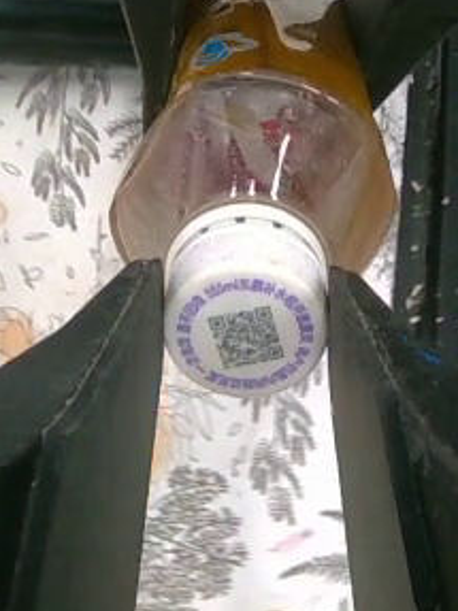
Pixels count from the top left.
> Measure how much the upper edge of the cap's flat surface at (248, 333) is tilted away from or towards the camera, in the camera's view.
35° towards.
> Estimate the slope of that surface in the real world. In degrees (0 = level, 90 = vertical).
42°.
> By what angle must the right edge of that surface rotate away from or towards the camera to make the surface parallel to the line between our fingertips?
Turn it 1° towards the camera.
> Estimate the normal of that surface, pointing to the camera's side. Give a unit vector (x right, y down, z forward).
x=-0.01, y=0.55, z=-0.83
